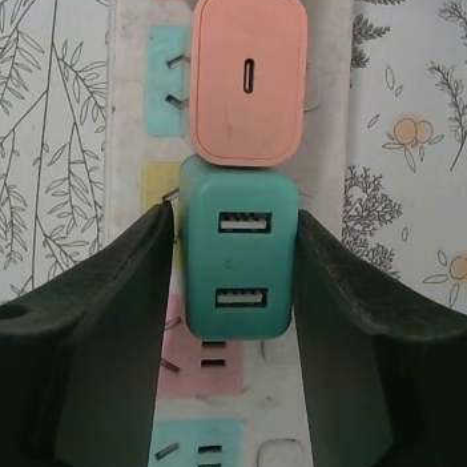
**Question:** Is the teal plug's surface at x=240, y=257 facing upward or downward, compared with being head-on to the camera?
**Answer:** downward

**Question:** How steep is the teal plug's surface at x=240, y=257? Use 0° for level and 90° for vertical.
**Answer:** 2 degrees

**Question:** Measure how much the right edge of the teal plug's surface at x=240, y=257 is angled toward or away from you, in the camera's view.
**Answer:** 9 degrees away from me

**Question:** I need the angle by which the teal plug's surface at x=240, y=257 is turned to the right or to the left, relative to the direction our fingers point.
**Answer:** 12 degrees to the right

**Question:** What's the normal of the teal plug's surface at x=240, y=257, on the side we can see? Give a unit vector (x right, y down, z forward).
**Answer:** x=0.14, y=0.24, z=-0.96

